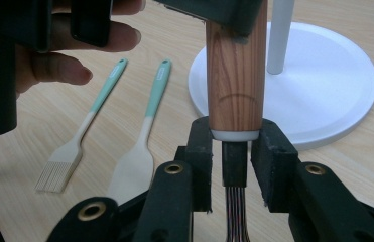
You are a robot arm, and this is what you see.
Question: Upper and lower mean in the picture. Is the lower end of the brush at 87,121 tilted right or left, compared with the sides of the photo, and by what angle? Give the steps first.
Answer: Ends: lower 45,193; upper 124,59
Result: 31° left

